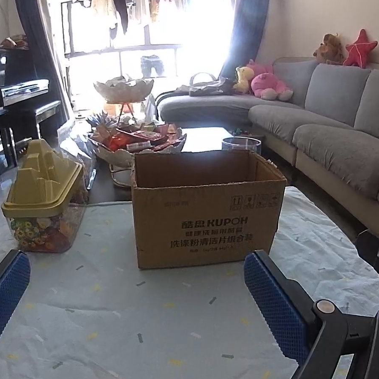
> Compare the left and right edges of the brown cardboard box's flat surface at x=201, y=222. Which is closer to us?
left
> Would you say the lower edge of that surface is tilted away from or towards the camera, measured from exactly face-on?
away
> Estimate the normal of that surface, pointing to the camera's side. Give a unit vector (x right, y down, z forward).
x=0.17, y=0.46, z=-0.87
